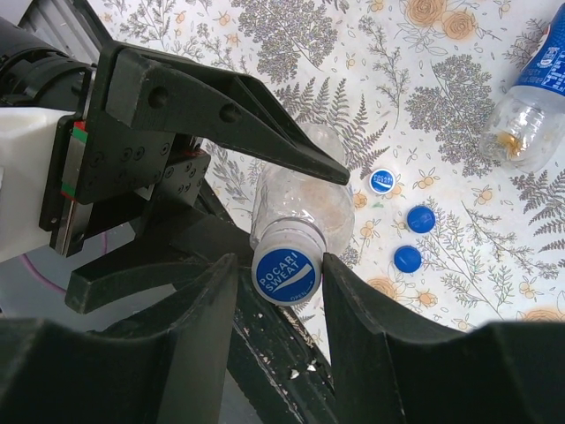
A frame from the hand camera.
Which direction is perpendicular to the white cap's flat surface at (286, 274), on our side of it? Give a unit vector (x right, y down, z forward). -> [-0.18, 0.29, -0.94]
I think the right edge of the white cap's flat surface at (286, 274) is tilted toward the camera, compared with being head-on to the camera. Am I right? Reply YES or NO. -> YES
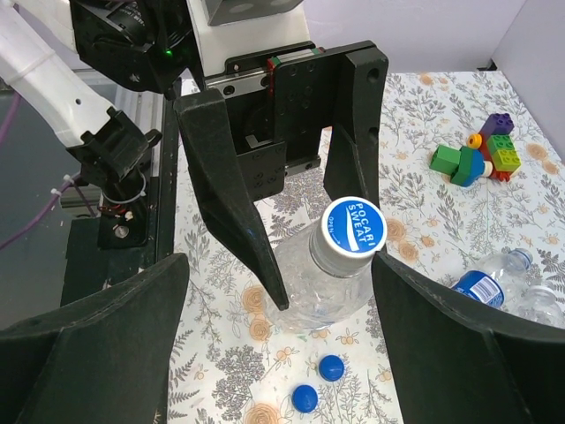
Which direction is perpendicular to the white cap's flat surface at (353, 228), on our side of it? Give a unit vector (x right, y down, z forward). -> [0.04, -0.43, -0.90]
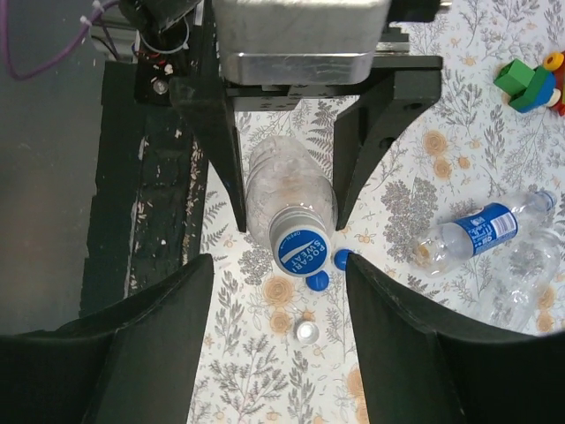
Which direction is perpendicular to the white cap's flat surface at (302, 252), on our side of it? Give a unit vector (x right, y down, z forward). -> [0.05, 0.30, -0.95]
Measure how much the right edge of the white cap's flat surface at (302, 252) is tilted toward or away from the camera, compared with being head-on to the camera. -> 6 degrees away from the camera.
